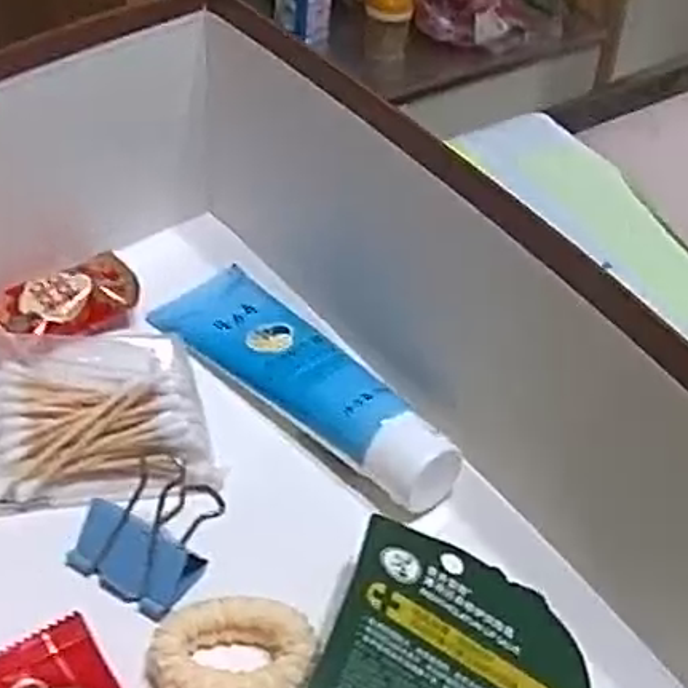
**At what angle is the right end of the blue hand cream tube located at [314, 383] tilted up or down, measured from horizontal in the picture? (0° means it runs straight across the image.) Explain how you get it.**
Ends: right [449, 492]; left [177, 276]
Result: down by 39 deg

